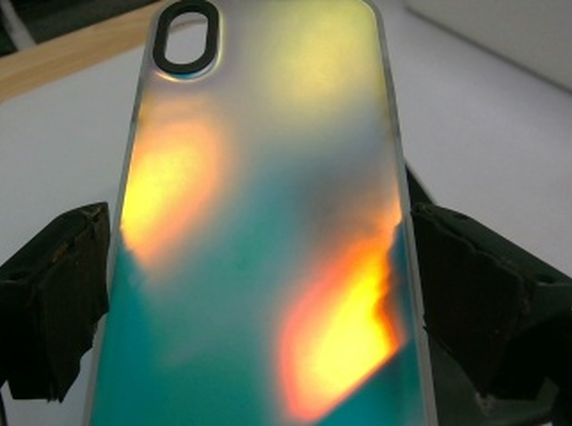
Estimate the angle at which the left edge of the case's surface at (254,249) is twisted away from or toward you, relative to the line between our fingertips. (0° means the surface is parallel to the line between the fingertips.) 7 degrees away from me.
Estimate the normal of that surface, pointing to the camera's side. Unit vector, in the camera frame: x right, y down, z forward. x=0.04, y=-0.19, z=-0.98
